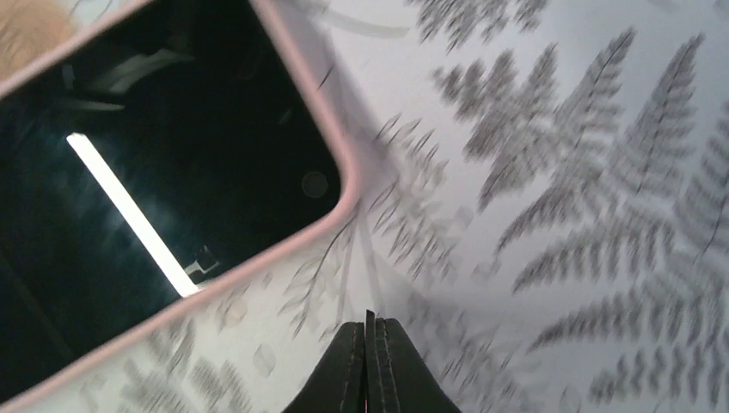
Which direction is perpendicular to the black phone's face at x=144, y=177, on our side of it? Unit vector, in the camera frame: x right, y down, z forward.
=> (-0.06, 0.05, -1.00)
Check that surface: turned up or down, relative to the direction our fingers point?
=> Up
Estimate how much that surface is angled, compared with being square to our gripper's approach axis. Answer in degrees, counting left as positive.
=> 1
